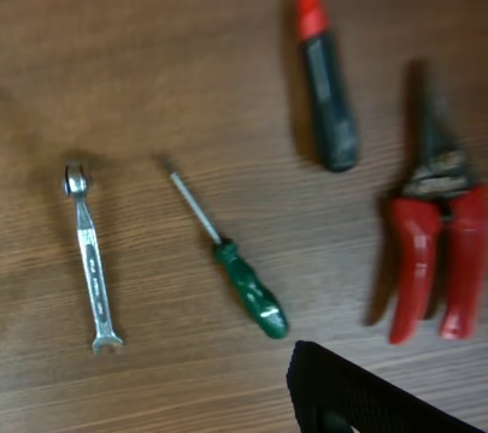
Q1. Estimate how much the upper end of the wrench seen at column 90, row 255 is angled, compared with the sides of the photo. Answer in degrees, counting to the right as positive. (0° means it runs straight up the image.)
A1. -10

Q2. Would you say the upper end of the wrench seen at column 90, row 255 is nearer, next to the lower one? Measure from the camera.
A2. yep

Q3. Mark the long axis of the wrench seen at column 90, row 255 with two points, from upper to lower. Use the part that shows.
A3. column 73, row 162 and column 108, row 351

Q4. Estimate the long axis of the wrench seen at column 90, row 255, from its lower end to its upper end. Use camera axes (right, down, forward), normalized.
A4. x=0.02, y=-0.88, z=-0.47

